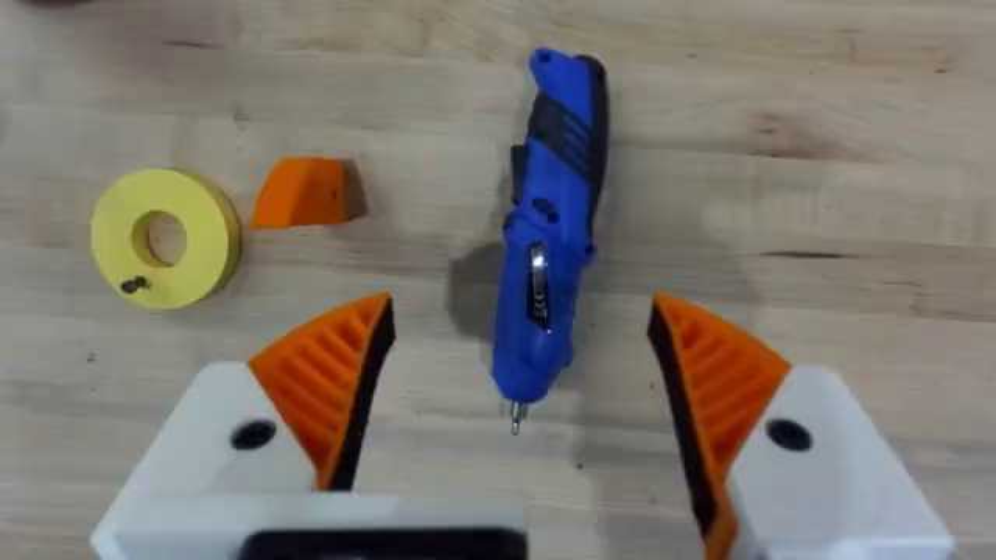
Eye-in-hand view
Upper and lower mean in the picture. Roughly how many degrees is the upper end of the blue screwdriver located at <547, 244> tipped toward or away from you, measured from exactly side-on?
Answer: 4 degrees toward me.
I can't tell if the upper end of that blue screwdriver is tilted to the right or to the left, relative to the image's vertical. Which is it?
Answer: To the right.
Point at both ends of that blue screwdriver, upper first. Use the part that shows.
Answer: <579, 52> and <517, 428>
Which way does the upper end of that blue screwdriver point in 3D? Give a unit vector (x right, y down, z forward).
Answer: [0.15, -0.98, -0.14]
